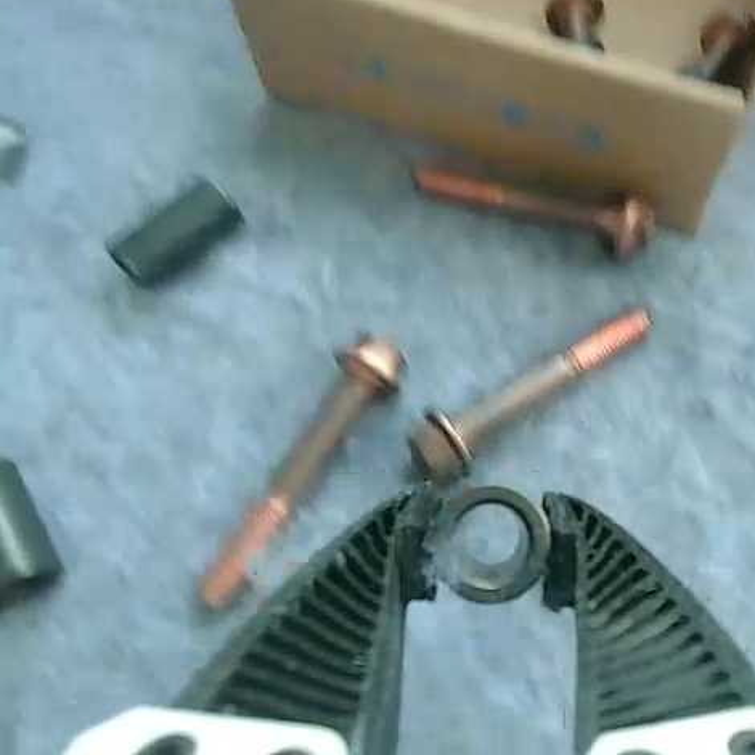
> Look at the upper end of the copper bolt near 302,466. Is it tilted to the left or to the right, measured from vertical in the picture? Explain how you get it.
Ends: upper 388,344; lower 206,604
Result: Right.
